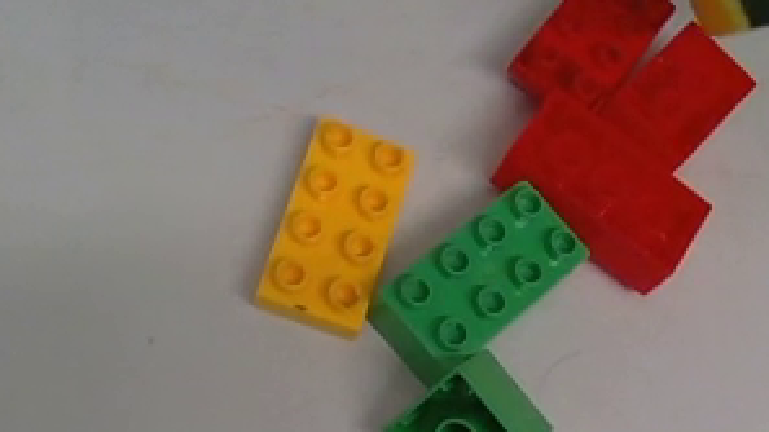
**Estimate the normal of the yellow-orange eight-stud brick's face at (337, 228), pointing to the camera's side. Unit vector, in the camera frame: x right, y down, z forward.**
x=0.25, y=-0.43, z=-0.87

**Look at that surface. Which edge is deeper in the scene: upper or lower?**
The upper edge

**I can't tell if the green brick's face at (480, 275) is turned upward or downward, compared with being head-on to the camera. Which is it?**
Upward

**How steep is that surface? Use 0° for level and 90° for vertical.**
2°

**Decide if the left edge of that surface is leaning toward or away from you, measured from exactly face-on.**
Toward me

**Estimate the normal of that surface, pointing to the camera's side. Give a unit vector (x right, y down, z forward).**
x=0.24, y=-0.40, z=-0.89

